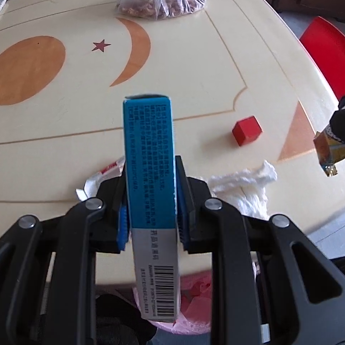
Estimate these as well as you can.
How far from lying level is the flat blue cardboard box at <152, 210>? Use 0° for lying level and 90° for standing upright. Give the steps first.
Ends: upper <145, 94>; lower <161, 323>
Axis, lower to upper (right, down, forward): [-0.05, -0.96, -0.27]
Up: [0.06, -0.27, -0.96]
Result: 31°
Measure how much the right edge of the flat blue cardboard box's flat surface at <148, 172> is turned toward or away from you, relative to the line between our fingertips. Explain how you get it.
Normal (right, down, forward): [0.04, 0.21, -0.98]
Line between the fingertips: [1.00, -0.01, 0.10]
Result: 3° toward
